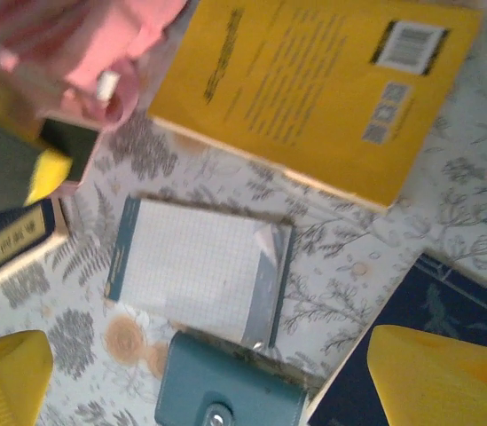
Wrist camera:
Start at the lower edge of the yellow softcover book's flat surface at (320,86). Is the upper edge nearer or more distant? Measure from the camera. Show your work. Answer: Normal (right, down, forward): (-0.26, -0.16, -0.95)
Result: more distant
